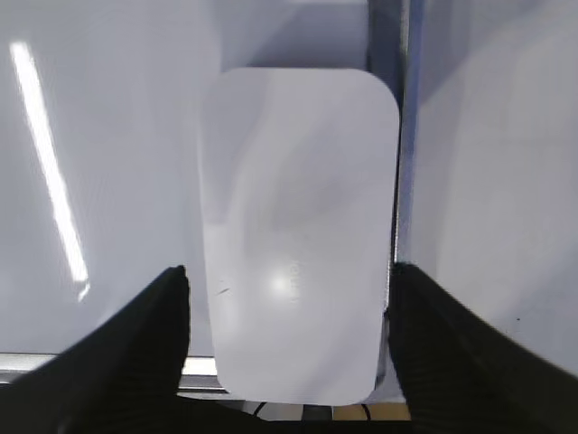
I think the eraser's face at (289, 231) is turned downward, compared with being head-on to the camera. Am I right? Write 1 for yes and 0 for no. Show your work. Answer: Normal (right, down, forward): [-0.08, 0.38, -0.92]
Result: 1
